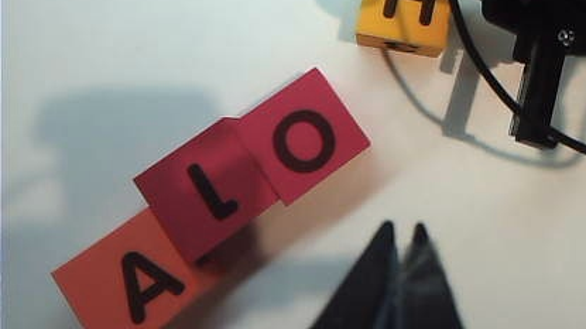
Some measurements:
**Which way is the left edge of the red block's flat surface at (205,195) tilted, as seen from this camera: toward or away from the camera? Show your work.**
Normal (right, down, forward): (-0.12, 0.03, -0.99)
Result: Away.

